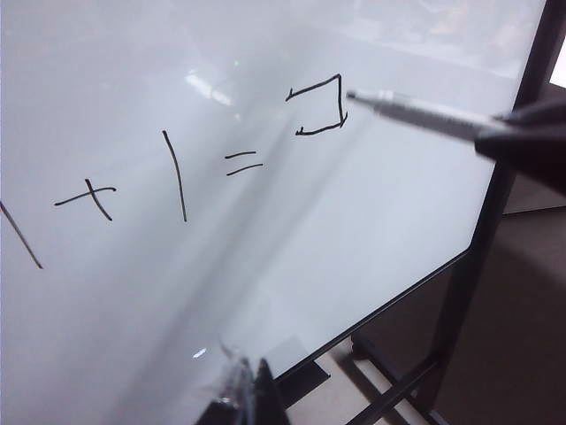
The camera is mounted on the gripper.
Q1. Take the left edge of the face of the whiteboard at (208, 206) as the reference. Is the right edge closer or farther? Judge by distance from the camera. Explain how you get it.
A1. Normal (right, down, forward): [0.56, 0.48, -0.67]
Result: Farther.

